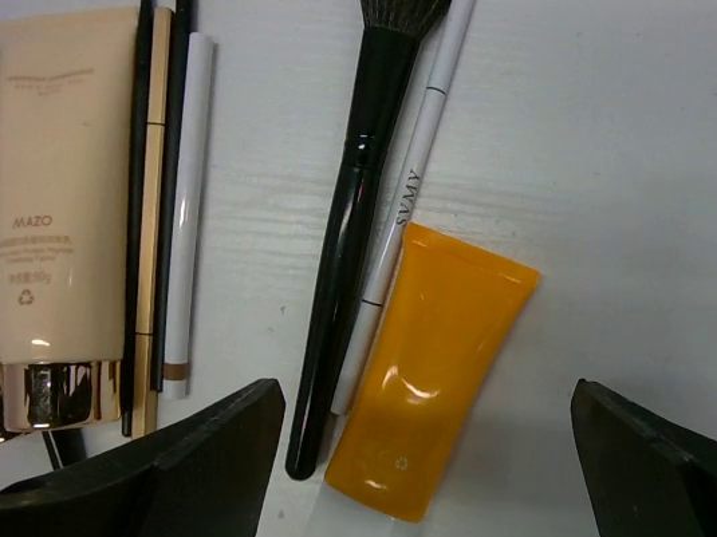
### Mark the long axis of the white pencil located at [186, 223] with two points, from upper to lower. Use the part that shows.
[201, 33] and [173, 398]

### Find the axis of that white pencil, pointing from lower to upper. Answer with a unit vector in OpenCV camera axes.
x=0.10, y=-0.99, z=0.03

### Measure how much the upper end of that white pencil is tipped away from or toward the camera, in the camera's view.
5 degrees away

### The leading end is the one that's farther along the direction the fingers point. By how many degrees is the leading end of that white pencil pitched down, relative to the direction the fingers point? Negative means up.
-44

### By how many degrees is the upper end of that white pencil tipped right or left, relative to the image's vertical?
4 degrees right

